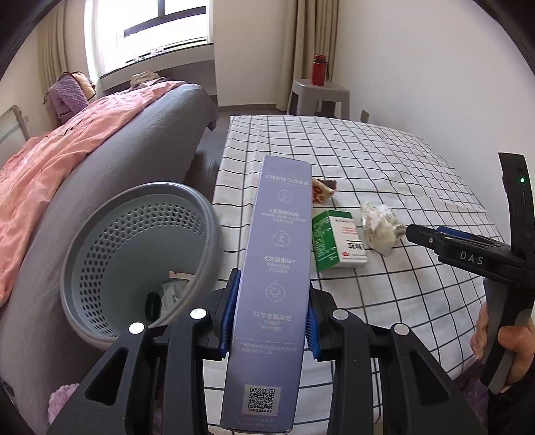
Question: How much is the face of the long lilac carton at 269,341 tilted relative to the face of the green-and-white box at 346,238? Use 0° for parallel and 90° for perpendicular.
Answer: 9 degrees

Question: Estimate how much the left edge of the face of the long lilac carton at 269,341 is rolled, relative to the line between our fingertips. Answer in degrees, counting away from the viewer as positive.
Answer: -5

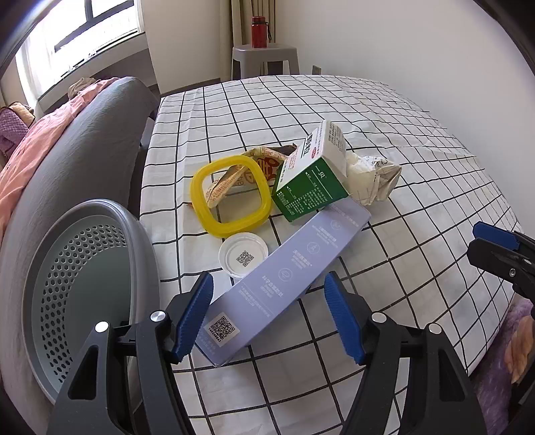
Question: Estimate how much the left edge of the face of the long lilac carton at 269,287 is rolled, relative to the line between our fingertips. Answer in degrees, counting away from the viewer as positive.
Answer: -1

